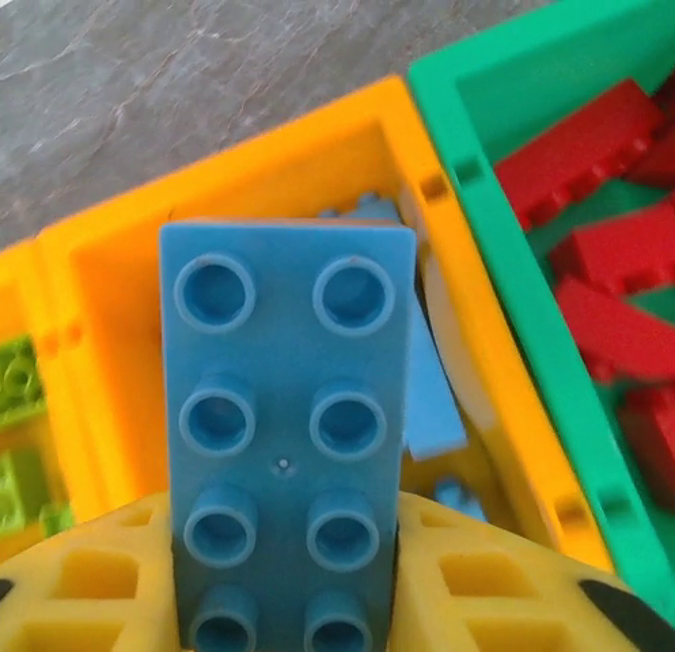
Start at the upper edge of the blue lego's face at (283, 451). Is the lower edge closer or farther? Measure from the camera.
farther

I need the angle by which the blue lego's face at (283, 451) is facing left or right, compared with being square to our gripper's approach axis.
2° left

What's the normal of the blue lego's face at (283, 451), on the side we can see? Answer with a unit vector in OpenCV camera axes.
x=0.05, y=0.21, z=-0.98

